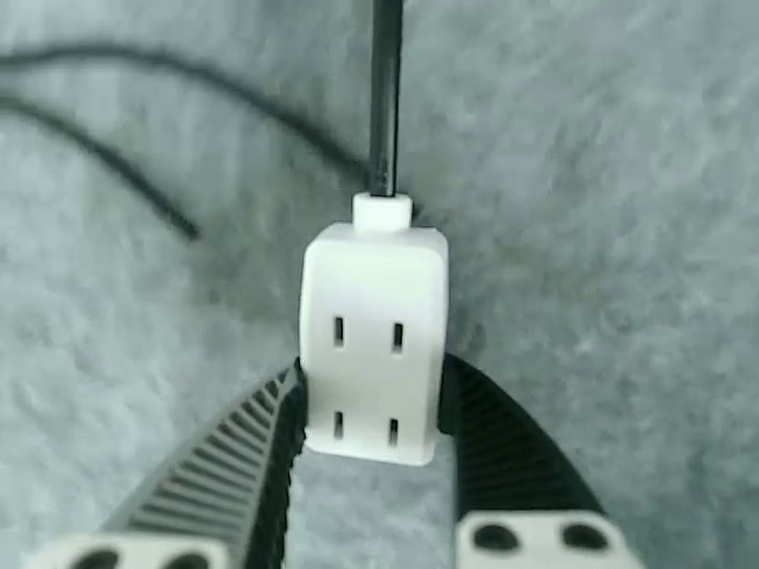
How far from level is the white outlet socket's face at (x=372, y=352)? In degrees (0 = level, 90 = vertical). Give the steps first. Normal (right, down, forward): x=-0.18, y=0.28, z=-0.94
Up: x=-0.22, y=0.23, z=-0.95
Result: 4 degrees
